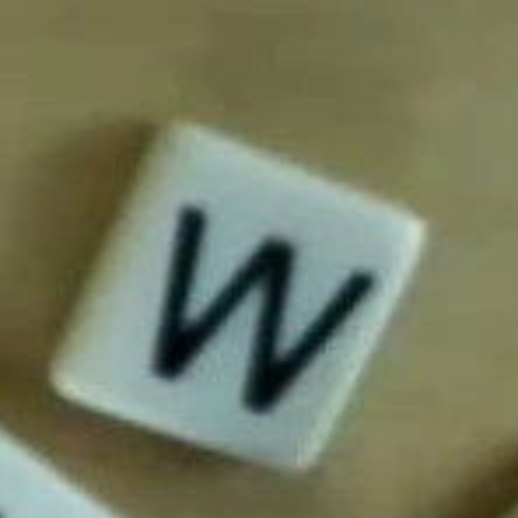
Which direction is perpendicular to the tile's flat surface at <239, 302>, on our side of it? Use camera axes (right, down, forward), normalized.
(0.23, 0.30, -0.93)
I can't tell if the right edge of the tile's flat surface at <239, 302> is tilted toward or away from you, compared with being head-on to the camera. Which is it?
away from me
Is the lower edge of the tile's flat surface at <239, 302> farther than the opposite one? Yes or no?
yes
